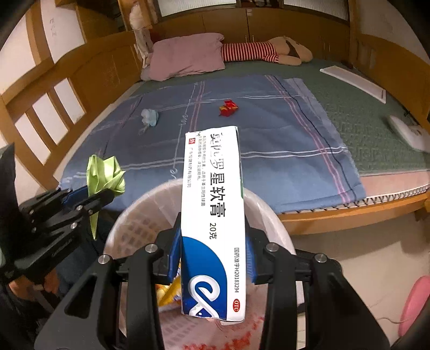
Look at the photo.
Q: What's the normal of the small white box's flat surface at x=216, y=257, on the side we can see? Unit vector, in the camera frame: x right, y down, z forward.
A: x=-0.12, y=-0.36, z=-0.93
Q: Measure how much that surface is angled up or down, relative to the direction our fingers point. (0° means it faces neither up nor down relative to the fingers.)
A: 36 degrees up
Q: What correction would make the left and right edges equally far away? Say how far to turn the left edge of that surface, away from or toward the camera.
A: turn it 6 degrees toward the camera
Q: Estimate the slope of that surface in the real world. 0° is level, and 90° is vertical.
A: 18 degrees
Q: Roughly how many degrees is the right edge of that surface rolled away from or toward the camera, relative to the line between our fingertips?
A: 8 degrees toward
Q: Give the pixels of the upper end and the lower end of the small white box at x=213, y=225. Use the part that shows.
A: x=211, y=126 and x=215, y=322
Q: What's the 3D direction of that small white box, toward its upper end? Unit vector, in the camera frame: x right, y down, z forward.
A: x=-0.02, y=-0.93, z=0.38
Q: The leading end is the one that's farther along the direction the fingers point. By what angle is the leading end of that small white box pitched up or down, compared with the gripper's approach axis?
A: 53 degrees up
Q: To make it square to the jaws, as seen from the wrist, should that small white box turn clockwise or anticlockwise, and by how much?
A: turn it 2 degrees clockwise
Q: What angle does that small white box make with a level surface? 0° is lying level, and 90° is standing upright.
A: 17 degrees
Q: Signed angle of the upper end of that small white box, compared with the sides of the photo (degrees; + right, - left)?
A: -1
